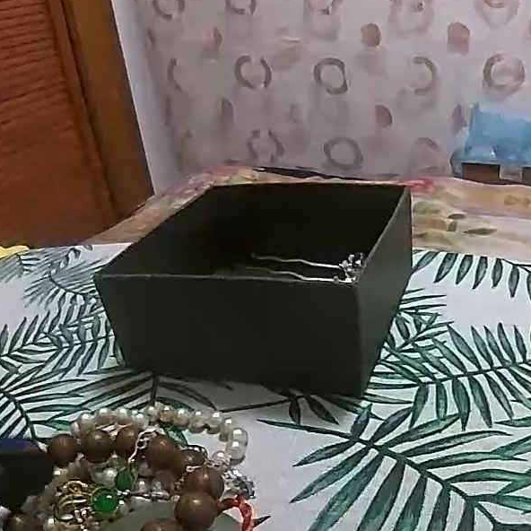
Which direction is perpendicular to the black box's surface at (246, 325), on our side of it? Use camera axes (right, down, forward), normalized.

[-0.37, 0.45, -0.81]

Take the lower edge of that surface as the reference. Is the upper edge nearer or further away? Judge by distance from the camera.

nearer

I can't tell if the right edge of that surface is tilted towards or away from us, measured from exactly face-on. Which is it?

towards

